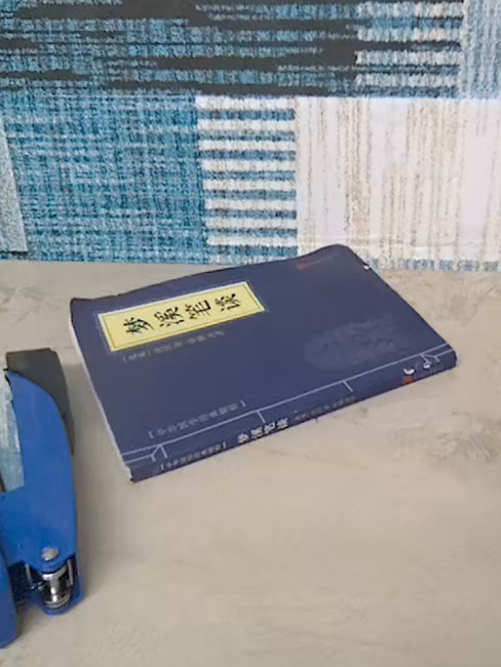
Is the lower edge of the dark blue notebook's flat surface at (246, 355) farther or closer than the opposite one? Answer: Closer.
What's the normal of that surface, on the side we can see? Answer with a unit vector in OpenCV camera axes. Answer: x=-0.03, y=-0.81, z=-0.59
